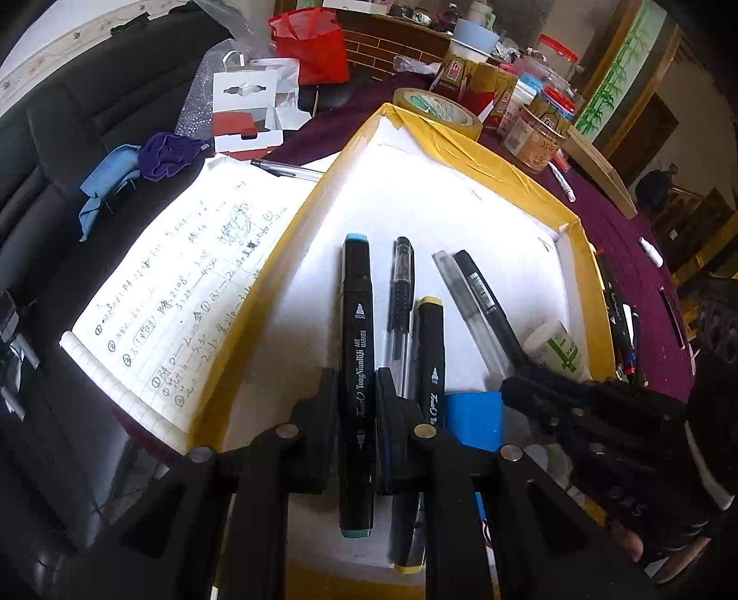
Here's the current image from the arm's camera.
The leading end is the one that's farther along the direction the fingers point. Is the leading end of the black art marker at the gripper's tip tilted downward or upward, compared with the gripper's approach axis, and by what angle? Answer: Upward by 47°.
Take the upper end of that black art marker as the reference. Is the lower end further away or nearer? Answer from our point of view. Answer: Nearer.
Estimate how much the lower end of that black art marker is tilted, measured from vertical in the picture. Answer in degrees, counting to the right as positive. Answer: 0
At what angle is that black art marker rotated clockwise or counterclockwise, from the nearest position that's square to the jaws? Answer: 0°.
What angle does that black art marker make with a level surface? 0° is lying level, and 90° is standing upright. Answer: 1°.
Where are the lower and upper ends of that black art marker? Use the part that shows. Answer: (x=357, y=538) and (x=357, y=234)
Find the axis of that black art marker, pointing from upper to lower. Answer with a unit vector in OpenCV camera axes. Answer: (0.02, 0.88, -0.47)
